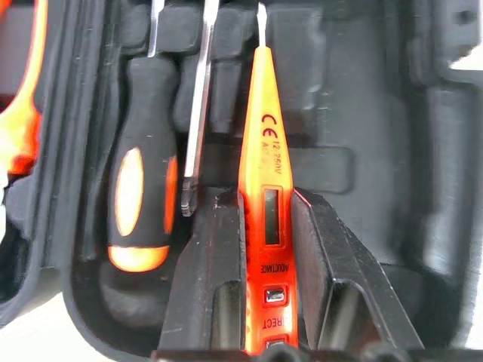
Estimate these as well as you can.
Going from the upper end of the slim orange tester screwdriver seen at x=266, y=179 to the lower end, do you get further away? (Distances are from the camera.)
Nope
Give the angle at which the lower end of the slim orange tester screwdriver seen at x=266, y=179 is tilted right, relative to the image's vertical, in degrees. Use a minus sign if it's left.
2
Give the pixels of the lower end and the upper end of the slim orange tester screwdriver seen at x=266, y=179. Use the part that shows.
x=271, y=353 and x=259, y=4
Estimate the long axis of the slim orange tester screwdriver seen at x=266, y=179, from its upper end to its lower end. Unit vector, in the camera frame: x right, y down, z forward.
(0.01, 0.97, -0.26)
